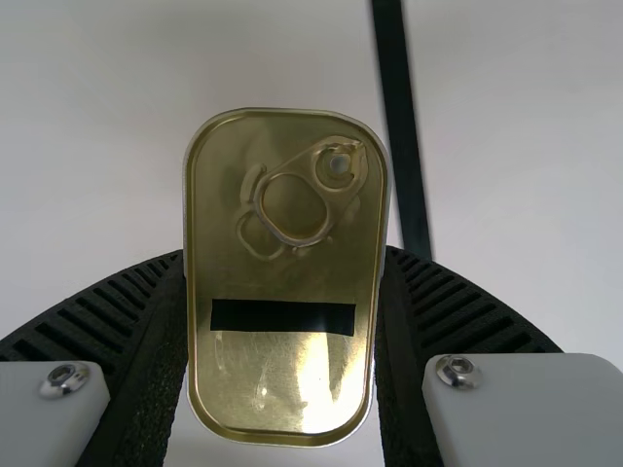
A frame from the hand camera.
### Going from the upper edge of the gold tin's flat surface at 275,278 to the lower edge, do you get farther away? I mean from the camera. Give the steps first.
Normal (right, down, forward): (-0.02, 0.13, -0.99)
Result: Yes.

